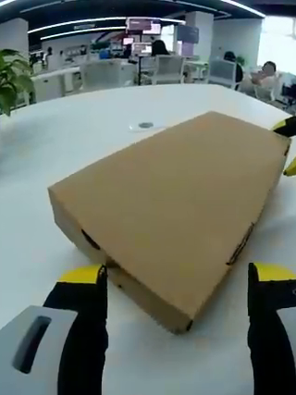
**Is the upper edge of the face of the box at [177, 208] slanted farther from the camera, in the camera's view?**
yep

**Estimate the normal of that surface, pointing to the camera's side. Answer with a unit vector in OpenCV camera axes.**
[-0.01, -0.73, -0.69]

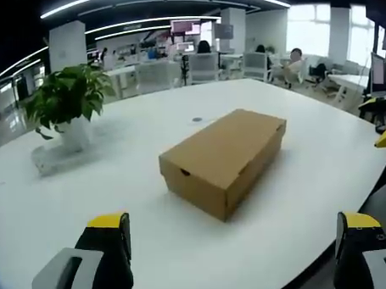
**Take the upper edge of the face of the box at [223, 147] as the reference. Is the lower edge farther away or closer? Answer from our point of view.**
closer

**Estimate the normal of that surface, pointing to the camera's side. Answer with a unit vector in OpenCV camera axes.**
[-0.10, -0.85, -0.52]

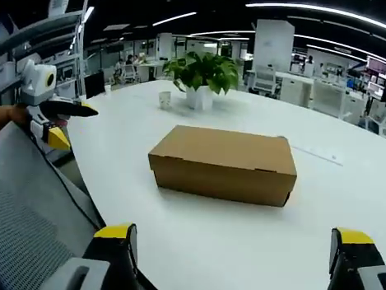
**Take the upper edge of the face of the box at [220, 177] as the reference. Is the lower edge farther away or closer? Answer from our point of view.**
farther away

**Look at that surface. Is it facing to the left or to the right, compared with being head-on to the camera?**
left

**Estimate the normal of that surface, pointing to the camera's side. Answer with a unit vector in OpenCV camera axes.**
[-0.33, 0.49, -0.80]

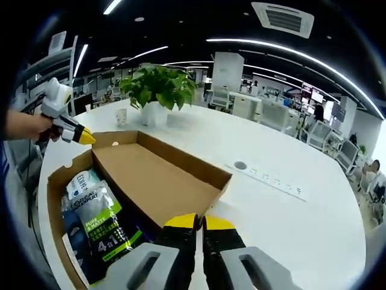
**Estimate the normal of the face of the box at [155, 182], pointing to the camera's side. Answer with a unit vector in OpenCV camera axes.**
[0.21, -0.94, -0.29]

